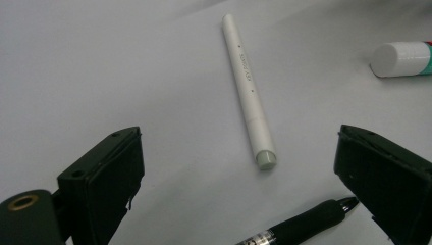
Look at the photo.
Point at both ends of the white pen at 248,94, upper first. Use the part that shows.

226,15 and 268,169

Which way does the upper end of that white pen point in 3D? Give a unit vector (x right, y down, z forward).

(-0.13, -0.83, 0.54)

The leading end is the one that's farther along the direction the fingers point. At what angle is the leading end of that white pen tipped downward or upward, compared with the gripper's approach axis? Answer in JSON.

{"direction": "up", "degrees": 39}

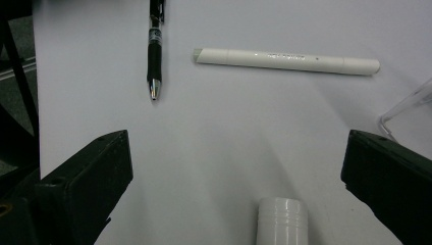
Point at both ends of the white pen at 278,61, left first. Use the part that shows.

193,55 and 379,68

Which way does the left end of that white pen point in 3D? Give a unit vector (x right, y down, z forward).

(-0.99, -0.10, 0.11)

